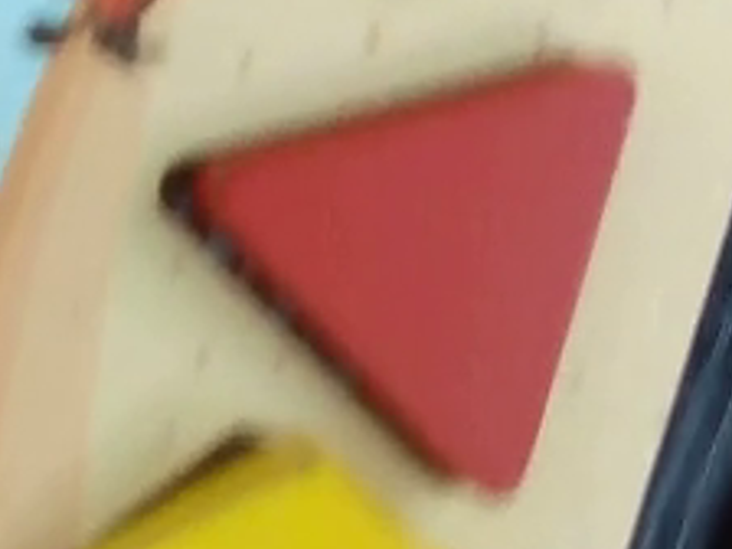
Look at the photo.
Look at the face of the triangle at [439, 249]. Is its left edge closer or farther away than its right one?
closer
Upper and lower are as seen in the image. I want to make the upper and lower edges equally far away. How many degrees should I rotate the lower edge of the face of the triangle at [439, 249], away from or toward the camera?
turn it toward the camera by 3 degrees
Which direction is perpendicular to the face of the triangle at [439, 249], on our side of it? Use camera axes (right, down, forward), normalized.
[0.27, 0.06, -0.96]
